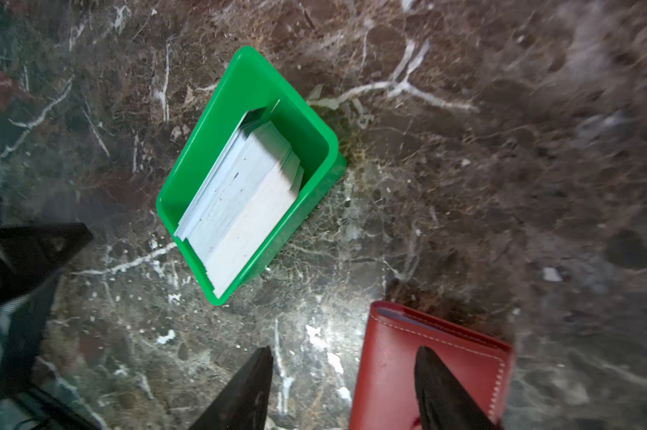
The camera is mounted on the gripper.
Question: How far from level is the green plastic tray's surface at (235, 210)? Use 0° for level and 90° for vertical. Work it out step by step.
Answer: Normal (right, down, forward): (-0.48, 0.02, -0.88)
Up: (-0.47, 0.00, -0.88)
Result: 1°

